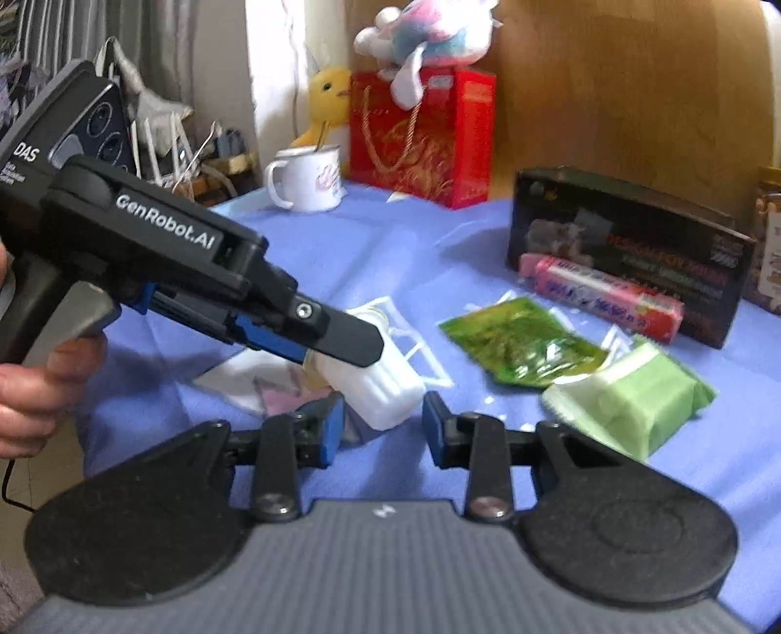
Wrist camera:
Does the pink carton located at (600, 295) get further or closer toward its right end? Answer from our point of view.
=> closer
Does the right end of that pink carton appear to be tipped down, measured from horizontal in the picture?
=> yes
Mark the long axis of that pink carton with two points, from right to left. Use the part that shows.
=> (679, 328) and (519, 265)
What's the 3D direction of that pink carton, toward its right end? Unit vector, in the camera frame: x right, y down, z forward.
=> x=0.69, y=0.36, z=-0.62
